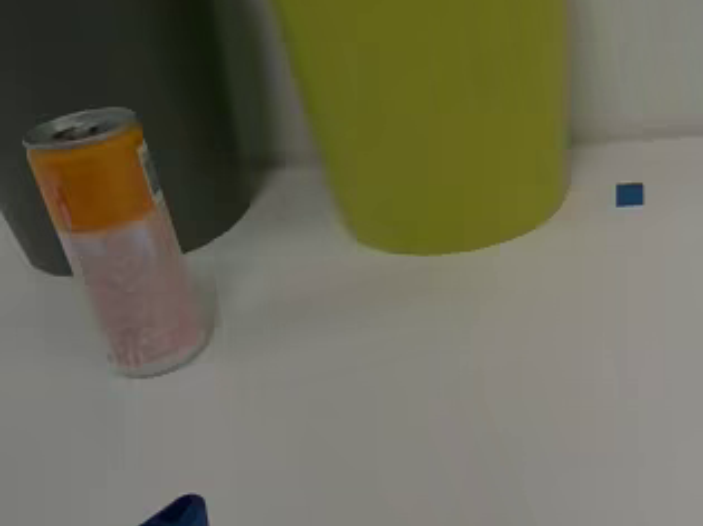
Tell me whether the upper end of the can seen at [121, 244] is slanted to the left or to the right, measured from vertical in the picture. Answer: Left.
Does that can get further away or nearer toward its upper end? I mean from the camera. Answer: Nearer.
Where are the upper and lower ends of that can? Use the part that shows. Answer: [74, 113] and [168, 371]
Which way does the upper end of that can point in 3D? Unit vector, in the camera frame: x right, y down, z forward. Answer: x=-0.19, y=-0.87, z=-0.46
